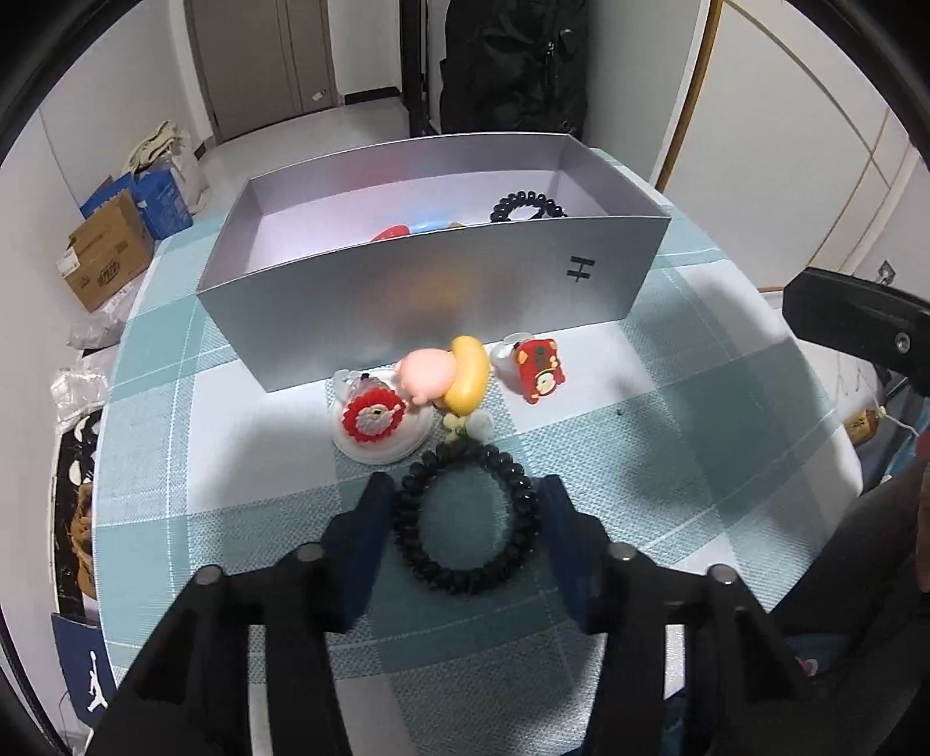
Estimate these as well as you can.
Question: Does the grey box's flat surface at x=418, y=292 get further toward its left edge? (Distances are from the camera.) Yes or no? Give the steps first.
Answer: Normal (right, down, forward): (0.26, 0.81, -0.53)
Result: no

